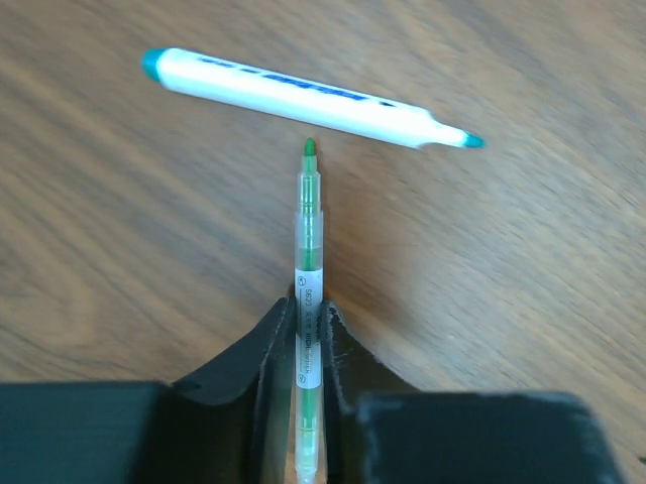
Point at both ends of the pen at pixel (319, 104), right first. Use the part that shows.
(482, 146) and (141, 59)
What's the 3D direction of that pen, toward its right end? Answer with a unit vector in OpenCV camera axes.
[0.97, 0.26, -0.04]
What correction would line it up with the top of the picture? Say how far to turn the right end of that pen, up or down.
Turn it 14 deg up
